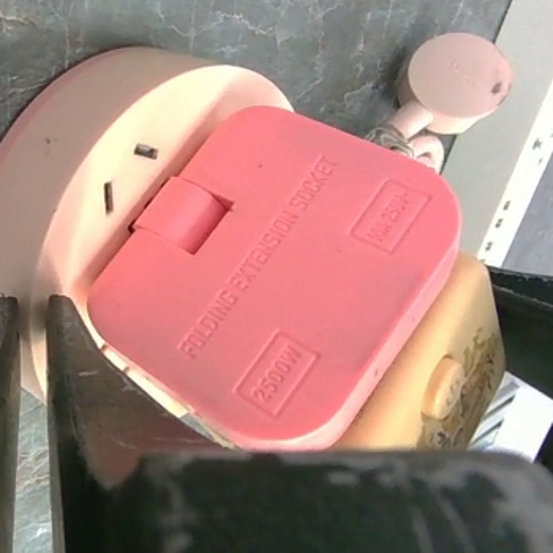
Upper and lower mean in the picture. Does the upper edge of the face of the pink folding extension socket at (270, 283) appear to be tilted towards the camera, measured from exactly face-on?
no
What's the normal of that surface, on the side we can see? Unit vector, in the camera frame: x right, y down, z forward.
x=-0.04, y=-0.32, z=-0.95
